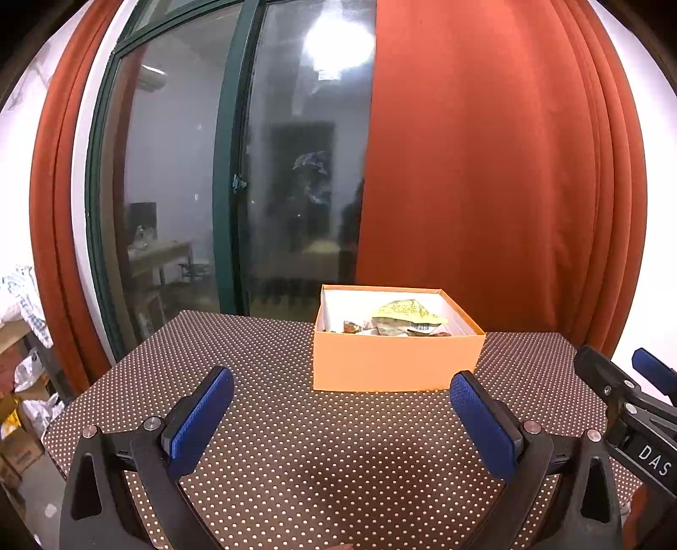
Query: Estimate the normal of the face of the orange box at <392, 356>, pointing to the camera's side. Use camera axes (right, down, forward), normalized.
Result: (-0.02, 0.30, -0.95)
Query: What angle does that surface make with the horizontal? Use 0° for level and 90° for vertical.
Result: 88 deg
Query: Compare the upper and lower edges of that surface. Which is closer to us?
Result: upper
